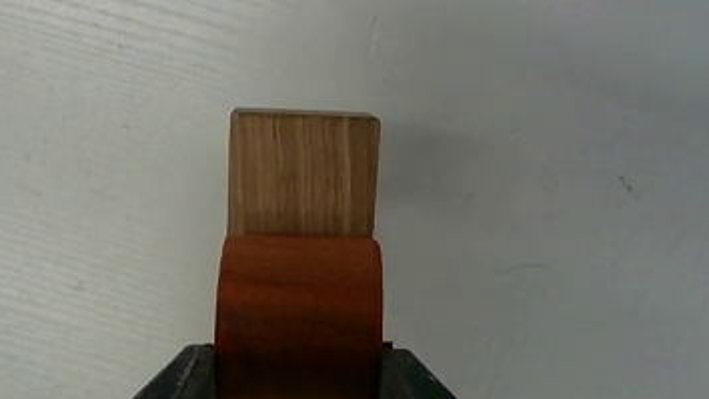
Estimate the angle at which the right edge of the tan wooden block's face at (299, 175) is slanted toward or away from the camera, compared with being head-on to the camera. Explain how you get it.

Normal (right, down, forward): (0.12, 0.14, -0.98)
Result: 3° away

